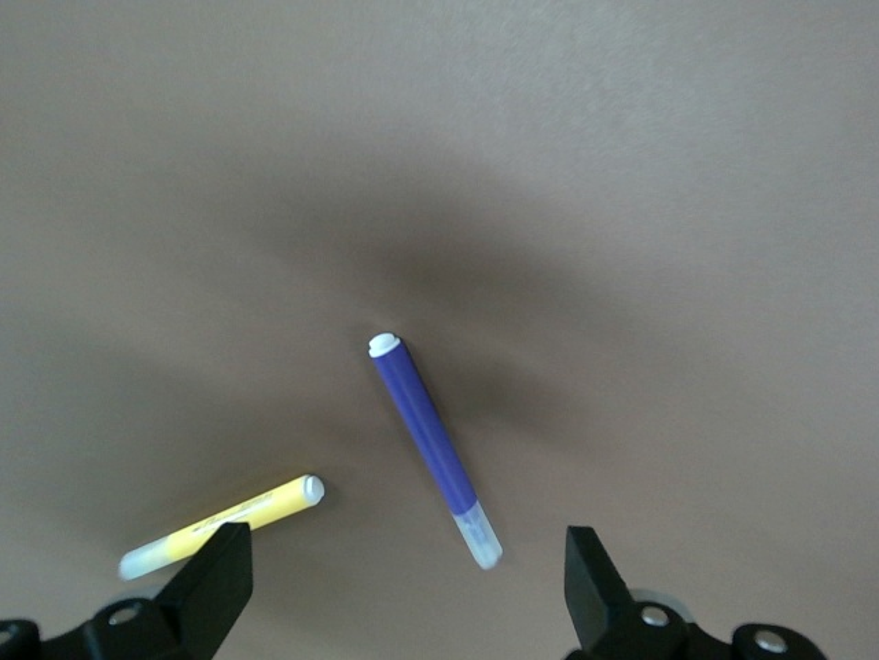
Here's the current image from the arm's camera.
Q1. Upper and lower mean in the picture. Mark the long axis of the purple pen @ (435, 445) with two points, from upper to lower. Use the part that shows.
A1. (380, 334) and (494, 565)

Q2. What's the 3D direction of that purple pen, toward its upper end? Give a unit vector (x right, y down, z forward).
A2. (-0.39, -0.87, -0.29)

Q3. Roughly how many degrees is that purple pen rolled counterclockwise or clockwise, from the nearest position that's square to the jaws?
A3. Counterclockwise by 23°

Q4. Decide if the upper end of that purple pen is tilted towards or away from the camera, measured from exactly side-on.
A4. Towards

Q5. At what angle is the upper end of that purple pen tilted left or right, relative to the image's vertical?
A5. Left by 26°

